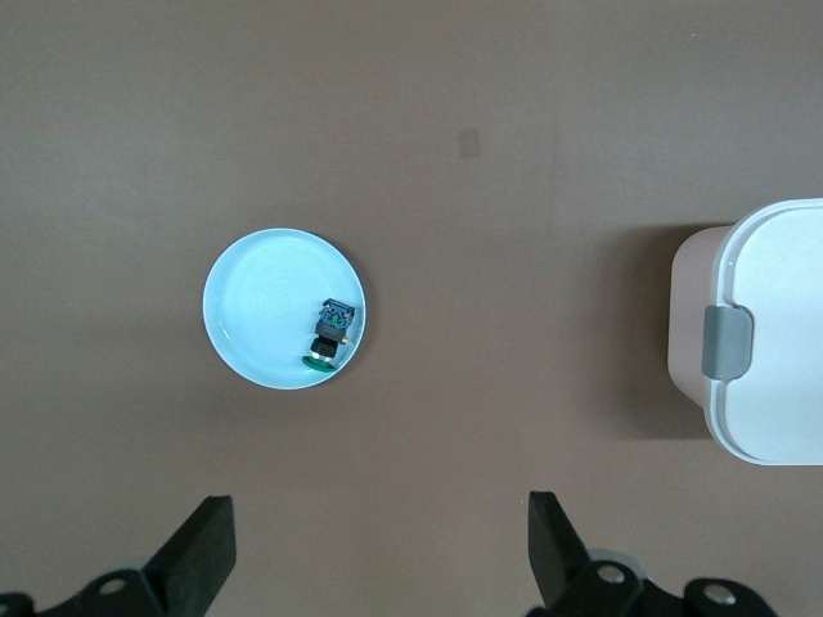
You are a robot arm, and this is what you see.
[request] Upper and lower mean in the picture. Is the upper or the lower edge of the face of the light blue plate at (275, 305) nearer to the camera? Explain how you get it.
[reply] Normal (right, down, forward): [0.00, 0.15, -0.99]
Result: upper
